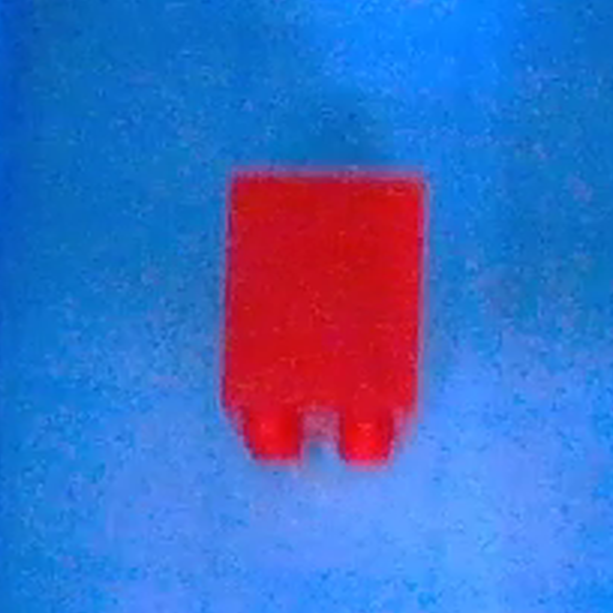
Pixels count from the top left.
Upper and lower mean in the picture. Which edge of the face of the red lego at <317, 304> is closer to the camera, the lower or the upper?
lower
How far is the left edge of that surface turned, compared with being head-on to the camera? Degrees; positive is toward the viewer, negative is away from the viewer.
-1
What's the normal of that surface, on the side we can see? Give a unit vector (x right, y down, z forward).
[-0.03, -0.20, -0.98]
